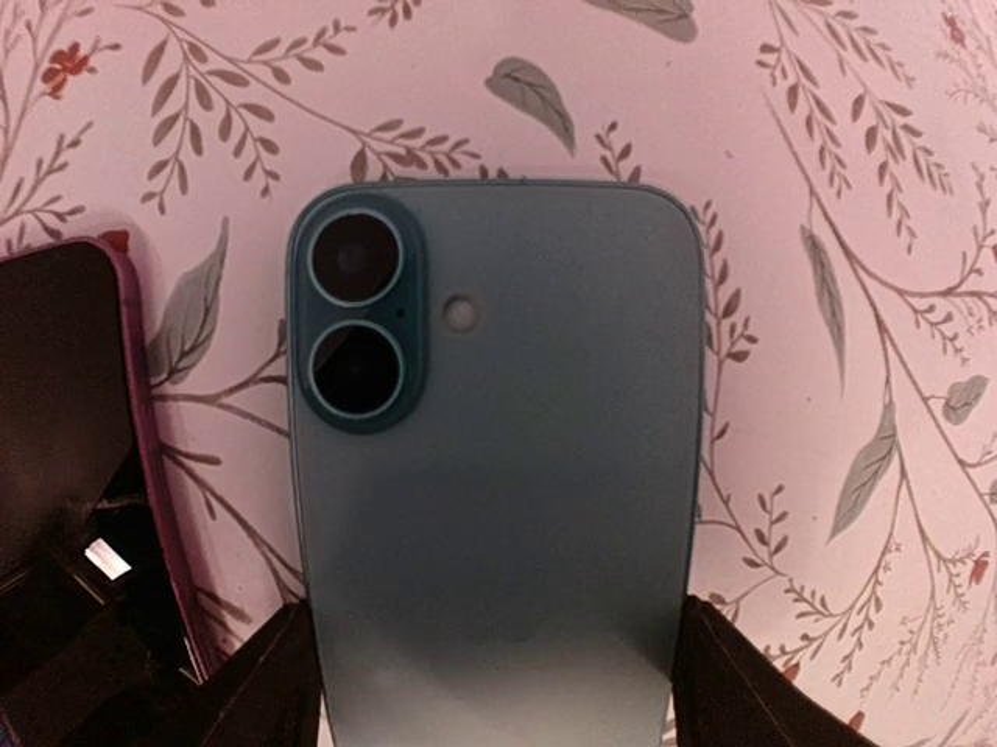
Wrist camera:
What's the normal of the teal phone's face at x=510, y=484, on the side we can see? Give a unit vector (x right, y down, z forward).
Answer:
[0.06, 0.09, -0.99]
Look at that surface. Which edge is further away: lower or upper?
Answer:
Lower.
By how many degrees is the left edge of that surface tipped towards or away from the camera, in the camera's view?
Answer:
5° towards.
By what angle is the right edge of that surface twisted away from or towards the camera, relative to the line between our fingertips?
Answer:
3° away.
